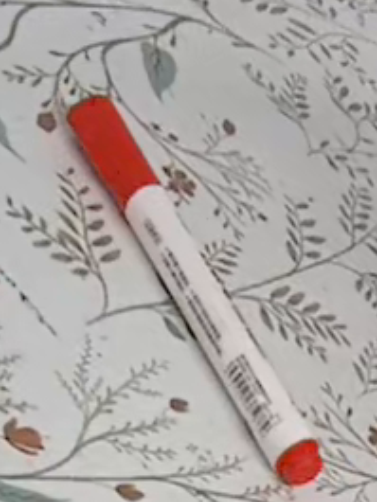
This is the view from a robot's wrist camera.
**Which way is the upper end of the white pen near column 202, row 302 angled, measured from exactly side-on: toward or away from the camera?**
away

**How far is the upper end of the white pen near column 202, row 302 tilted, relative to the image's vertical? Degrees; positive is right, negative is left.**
-31

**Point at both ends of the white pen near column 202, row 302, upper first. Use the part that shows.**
column 82, row 99 and column 309, row 483

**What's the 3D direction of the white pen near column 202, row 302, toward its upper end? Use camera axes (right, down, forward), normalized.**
x=-0.44, y=-0.70, z=0.56

